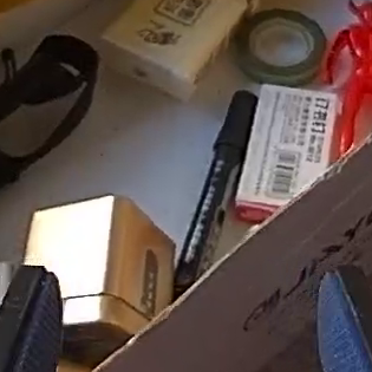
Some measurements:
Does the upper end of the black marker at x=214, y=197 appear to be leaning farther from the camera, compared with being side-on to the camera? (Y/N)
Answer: Y
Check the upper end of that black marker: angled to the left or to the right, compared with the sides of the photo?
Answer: To the right.
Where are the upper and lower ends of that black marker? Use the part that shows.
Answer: x=249, y=91 and x=178, y=302
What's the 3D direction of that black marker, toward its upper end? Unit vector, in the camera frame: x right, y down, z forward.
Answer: [0.30, -0.83, 0.47]
